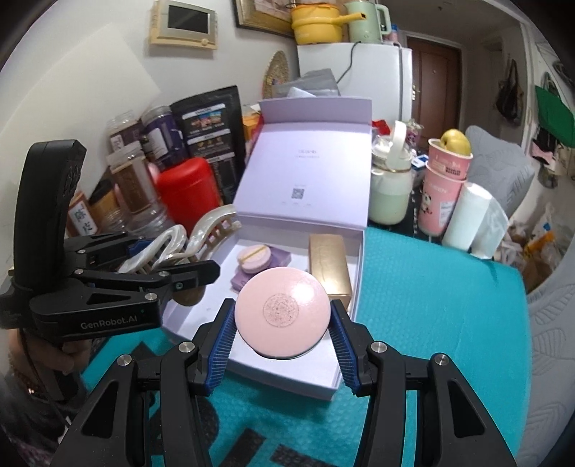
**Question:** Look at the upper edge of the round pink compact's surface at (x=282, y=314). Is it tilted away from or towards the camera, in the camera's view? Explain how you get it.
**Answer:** Normal (right, down, forward): x=-0.06, y=-0.58, z=-0.81
Result: away from the camera

